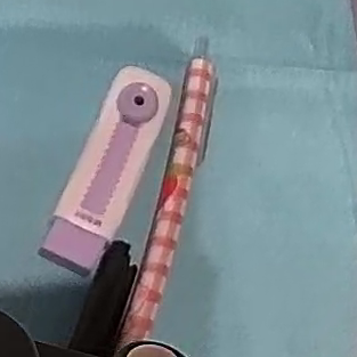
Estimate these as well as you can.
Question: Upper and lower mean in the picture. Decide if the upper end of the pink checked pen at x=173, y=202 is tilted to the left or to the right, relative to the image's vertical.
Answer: Right

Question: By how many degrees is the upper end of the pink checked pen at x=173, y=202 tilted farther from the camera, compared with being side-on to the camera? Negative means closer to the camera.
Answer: 23

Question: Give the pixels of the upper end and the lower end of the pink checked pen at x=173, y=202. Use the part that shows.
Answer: x=205, y=55 and x=129, y=346

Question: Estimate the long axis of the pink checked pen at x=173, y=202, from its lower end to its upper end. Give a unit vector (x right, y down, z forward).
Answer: (0.20, -0.89, 0.40)

